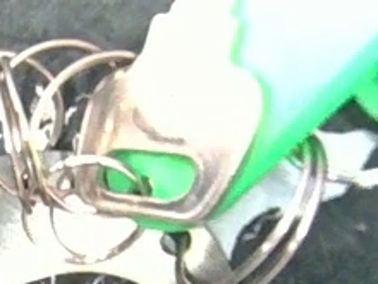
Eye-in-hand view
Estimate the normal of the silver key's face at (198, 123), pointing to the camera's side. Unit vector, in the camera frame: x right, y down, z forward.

[-0.45, -0.12, -0.88]

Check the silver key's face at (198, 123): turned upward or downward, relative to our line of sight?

Upward

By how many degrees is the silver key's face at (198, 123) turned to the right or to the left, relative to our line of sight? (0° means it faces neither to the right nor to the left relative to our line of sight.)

To the left by 27 degrees

